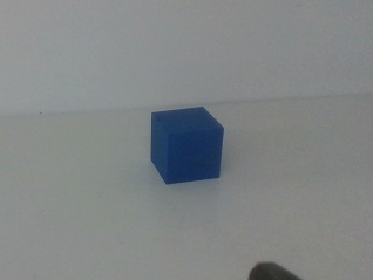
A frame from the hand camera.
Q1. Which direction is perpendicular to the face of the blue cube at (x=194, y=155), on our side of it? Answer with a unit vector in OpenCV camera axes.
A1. x=0.33, y=0.41, z=-0.85

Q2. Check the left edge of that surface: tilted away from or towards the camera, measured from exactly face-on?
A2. Towards the camera

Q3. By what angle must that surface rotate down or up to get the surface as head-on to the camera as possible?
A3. Turn it 28° up

